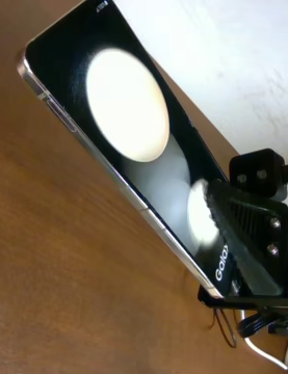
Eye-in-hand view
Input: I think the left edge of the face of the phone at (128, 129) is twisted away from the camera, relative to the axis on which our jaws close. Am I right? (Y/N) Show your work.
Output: Normal (right, down, forward): [0.71, -0.13, -0.69]
Line between the fingertips: [1.00, 0.01, -0.03]
Result: N
